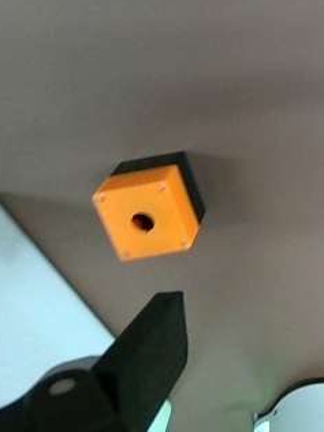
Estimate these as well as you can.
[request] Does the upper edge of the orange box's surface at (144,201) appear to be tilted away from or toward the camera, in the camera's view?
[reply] Toward the camera.
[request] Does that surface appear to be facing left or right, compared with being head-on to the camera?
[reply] Left.
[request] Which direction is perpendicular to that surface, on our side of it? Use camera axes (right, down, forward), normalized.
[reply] [-0.30, 0.55, -0.78]
